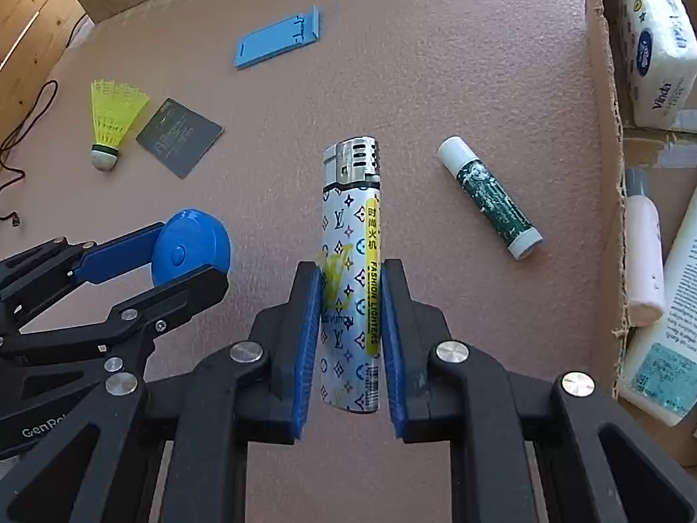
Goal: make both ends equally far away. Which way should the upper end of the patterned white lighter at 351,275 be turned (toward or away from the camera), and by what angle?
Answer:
Turn it 2° toward the camera.
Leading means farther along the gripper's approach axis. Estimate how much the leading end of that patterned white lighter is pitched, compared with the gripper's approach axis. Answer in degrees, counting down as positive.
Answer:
-58
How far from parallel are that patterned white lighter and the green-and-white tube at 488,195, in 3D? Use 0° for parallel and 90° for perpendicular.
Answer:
33°.
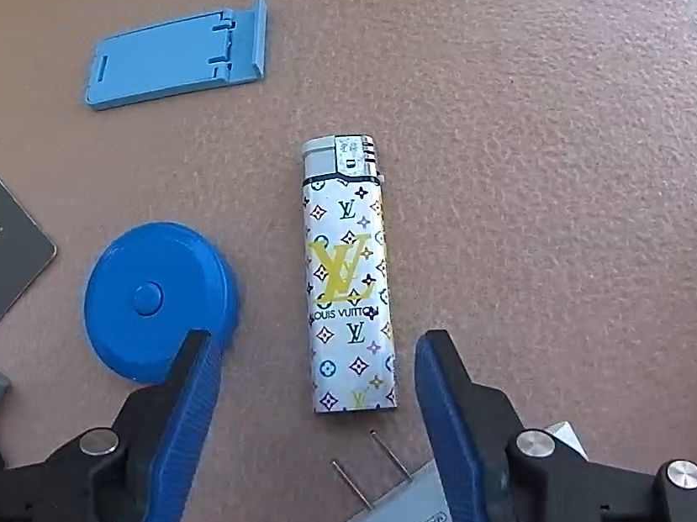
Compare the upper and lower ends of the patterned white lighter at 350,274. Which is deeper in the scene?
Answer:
The upper end.
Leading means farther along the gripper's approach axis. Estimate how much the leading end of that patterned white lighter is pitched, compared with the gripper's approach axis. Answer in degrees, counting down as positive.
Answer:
-52
